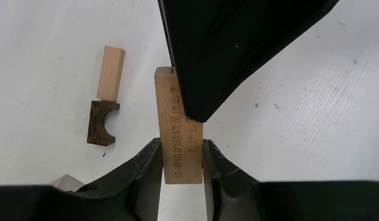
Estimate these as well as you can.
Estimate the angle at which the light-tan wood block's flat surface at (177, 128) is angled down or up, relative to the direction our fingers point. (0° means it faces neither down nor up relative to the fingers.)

up by 32°

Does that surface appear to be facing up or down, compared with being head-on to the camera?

down

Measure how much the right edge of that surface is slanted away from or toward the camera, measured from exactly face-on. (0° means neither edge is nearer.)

toward by 6°

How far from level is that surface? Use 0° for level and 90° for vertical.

15°

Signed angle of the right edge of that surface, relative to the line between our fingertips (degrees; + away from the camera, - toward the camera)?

-2

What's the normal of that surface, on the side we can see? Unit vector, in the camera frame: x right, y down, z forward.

[-0.05, 0.30, -0.95]

